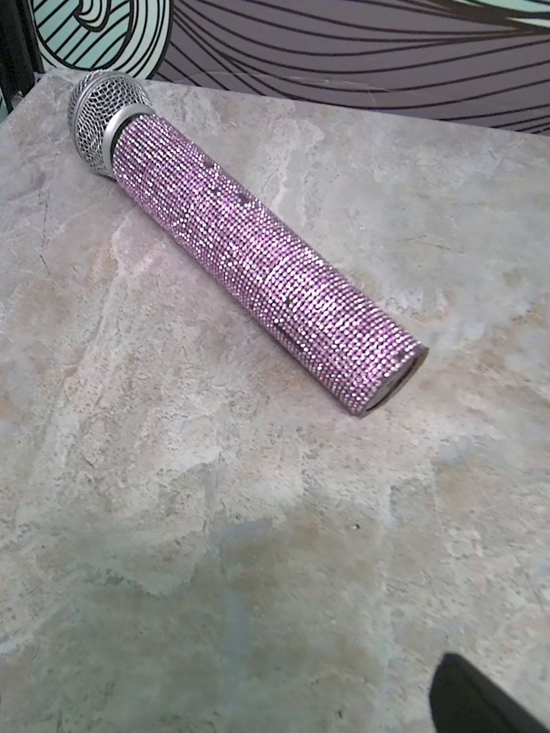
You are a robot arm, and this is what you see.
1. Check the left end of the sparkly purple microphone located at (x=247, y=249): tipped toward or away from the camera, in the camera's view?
Away from the camera
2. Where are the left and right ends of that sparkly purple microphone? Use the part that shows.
(x=74, y=87) and (x=396, y=390)
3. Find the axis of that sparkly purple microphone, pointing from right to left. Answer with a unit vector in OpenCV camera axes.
(-0.67, -0.66, 0.35)
